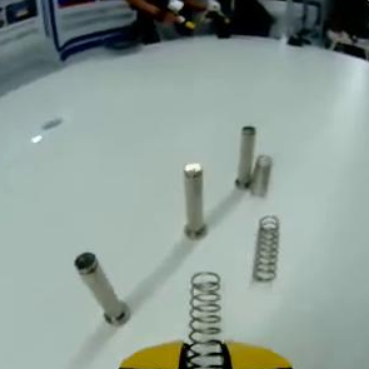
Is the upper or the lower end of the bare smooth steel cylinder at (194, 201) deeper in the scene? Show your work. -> Ends: upper (192, 164); lower (196, 238)
Axis, lower to upper (right, down, forward): [-0.07, -0.80, -0.60]
Result: lower
